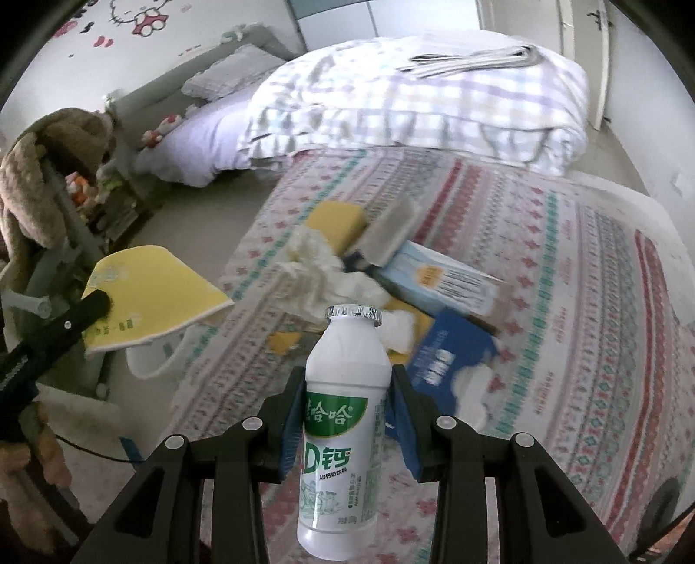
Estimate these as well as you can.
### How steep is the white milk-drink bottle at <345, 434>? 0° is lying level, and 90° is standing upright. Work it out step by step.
Ends: upper <355, 304>; lower <334, 560>
Axis, lower to upper (right, down, forward): [0.08, -0.94, 0.34]
Up: [-0.22, -0.56, -0.80]
Result: 14°

